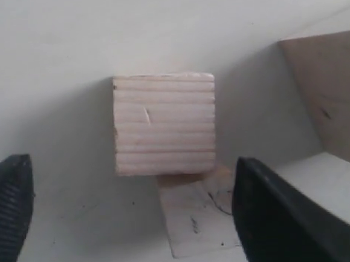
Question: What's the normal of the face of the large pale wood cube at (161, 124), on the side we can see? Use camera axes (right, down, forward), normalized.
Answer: x=0.17, y=0.16, z=-0.97

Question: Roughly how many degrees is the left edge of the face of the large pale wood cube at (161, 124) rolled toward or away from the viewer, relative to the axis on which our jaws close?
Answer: toward the viewer by 3 deg

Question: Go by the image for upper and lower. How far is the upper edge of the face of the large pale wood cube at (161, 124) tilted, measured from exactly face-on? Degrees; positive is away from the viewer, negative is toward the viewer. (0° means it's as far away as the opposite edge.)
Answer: -8

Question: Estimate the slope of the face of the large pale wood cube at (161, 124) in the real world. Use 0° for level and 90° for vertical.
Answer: 0 deg

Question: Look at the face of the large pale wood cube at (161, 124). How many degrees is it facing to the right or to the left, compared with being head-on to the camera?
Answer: to the right by 8 deg

